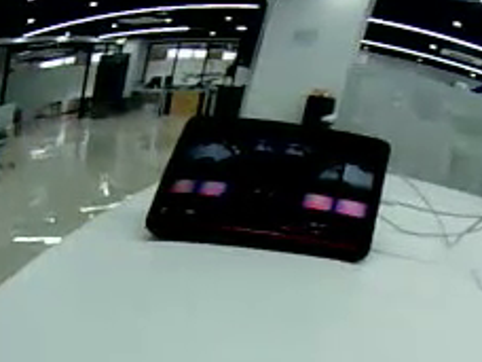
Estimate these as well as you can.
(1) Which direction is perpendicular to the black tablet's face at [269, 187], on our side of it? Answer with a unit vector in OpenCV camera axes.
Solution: (-0.11, -0.51, -0.85)
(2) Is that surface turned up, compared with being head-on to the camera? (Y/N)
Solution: Y
